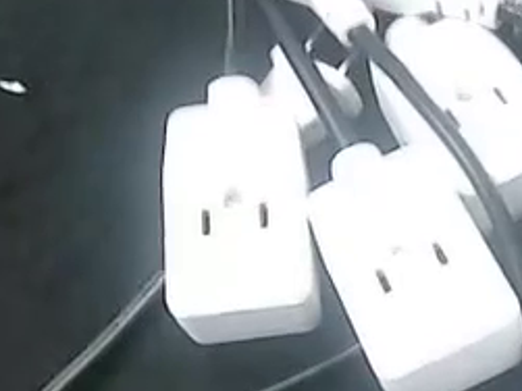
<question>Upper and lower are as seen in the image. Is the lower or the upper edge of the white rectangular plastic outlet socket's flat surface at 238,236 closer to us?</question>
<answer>lower</answer>
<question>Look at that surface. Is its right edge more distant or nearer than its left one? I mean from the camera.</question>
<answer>nearer</answer>
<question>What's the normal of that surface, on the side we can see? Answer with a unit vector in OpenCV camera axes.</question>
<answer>[-0.21, -0.55, -0.81]</answer>
